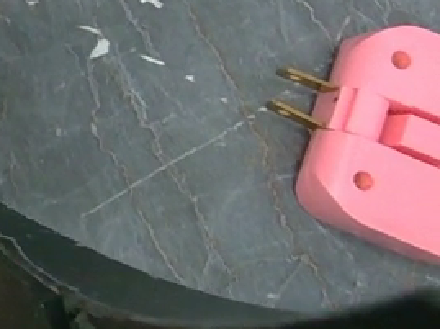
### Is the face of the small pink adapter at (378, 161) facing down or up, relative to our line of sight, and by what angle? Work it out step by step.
Normal (right, down, forward): x=0.51, y=-0.06, z=-0.86
Result: up by 5°

